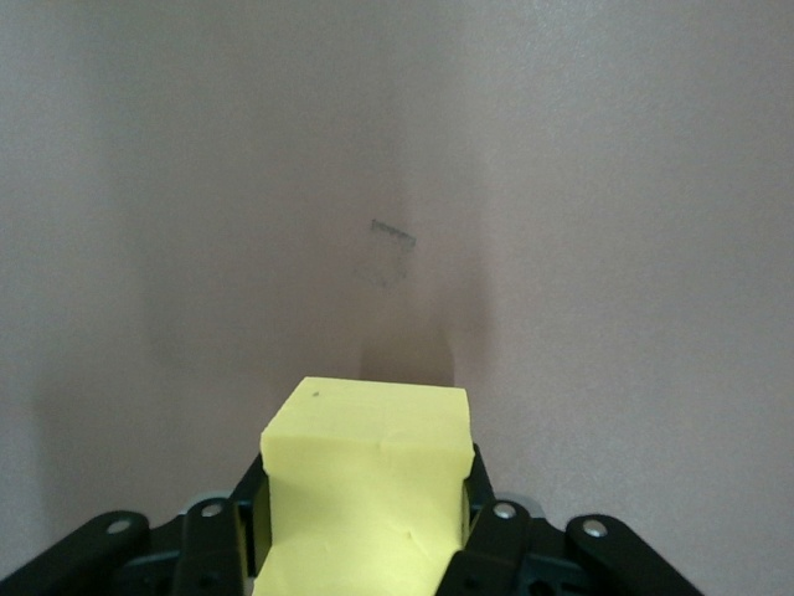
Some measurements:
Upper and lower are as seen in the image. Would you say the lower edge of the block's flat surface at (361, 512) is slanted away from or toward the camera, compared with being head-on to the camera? Away from the camera
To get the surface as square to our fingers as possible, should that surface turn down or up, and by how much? Turn it 1 degree up
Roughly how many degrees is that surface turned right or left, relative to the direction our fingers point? 0 degrees
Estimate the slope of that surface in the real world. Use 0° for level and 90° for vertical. 7 degrees
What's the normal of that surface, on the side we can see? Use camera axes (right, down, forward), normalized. [-0.02, 0.09, -1.00]
